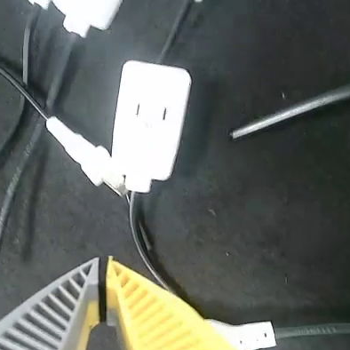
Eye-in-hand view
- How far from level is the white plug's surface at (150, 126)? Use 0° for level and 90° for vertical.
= 16°
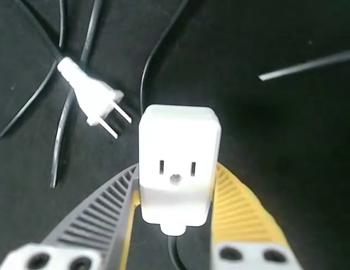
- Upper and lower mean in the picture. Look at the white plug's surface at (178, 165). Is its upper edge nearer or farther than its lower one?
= nearer
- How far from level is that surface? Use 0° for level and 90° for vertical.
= 10°
